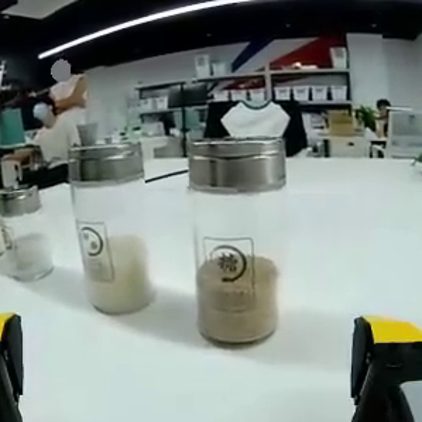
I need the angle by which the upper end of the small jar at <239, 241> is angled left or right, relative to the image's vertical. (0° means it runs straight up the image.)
0 degrees
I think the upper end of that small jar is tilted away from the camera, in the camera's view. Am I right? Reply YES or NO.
NO
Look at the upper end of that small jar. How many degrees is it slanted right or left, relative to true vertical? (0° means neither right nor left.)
right by 1 degree
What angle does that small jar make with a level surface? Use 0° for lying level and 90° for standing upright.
89 degrees
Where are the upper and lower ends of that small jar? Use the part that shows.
<237, 138> and <237, 343>
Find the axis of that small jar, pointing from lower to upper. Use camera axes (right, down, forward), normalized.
[-0.04, -0.96, -0.29]
